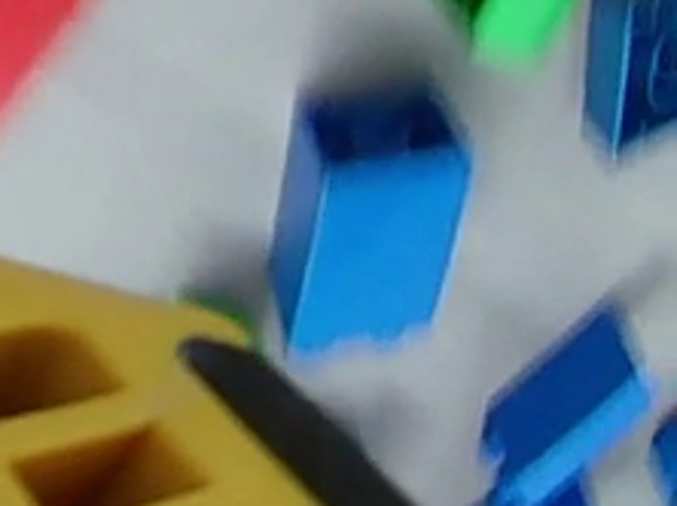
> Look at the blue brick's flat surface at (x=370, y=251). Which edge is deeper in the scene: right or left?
right
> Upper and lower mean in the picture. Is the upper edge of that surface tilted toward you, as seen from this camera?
yes
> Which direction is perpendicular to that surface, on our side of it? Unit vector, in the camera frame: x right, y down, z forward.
x=0.26, y=0.52, z=-0.81
